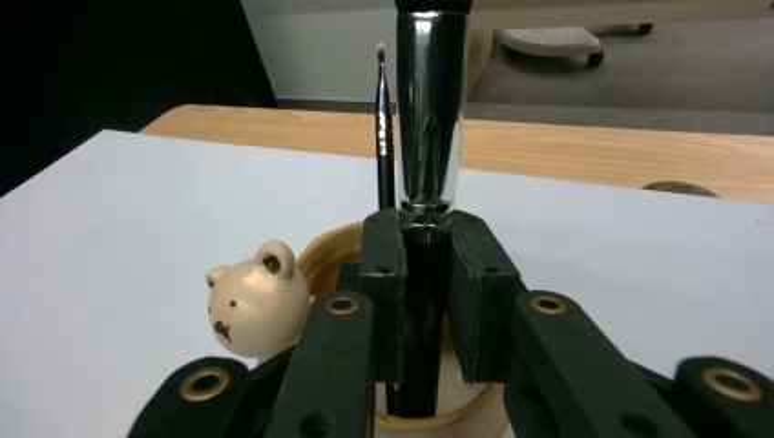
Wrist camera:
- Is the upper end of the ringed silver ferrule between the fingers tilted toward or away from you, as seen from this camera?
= toward me
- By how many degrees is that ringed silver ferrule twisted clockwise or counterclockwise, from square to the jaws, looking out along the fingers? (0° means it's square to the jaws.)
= 0°
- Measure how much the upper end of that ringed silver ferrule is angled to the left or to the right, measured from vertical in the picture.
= to the right by 3°
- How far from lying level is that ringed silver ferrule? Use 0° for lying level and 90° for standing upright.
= 67°
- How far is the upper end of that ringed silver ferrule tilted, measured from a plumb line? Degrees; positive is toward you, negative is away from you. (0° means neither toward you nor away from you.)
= -21
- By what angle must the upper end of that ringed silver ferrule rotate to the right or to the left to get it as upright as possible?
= turn it to the left by 11°
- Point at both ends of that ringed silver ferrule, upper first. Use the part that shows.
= [435, 11] and [425, 225]
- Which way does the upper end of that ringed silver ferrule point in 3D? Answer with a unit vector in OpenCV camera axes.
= [0.01, -0.92, -0.39]
